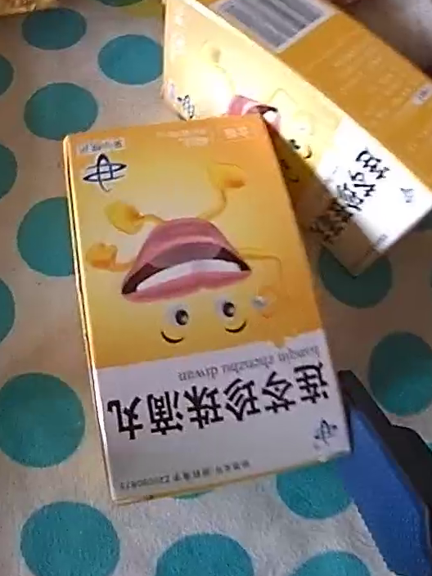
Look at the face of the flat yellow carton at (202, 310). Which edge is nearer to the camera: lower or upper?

Lower

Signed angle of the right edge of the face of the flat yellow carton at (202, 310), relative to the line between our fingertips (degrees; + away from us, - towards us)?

0

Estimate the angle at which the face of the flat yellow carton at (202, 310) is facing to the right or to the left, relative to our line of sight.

Right by 8°

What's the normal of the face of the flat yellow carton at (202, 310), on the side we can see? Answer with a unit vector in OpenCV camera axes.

[0.16, -0.27, -0.95]

